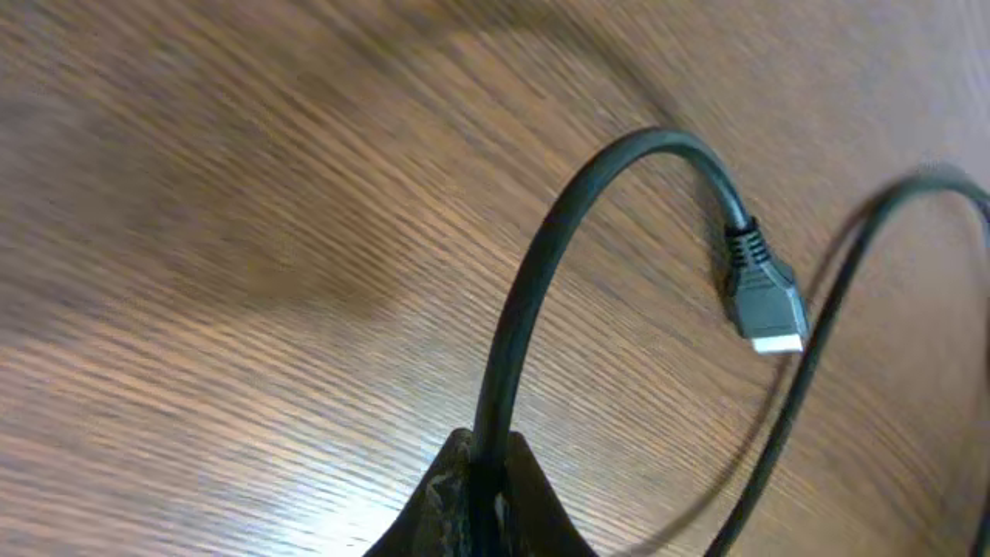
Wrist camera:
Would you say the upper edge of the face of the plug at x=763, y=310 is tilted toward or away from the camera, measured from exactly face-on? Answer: Toward the camera.
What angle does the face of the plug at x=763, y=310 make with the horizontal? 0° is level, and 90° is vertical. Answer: 48 degrees.
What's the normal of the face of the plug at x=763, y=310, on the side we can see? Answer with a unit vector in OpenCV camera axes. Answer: (-0.27, 0.55, -0.79)
